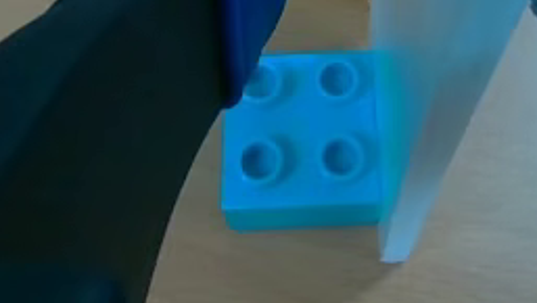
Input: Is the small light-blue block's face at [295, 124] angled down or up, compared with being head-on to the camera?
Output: up
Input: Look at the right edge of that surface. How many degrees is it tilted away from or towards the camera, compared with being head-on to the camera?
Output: 1° towards
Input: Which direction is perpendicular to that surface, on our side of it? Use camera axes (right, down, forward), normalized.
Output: x=-0.05, y=-0.21, z=-0.98
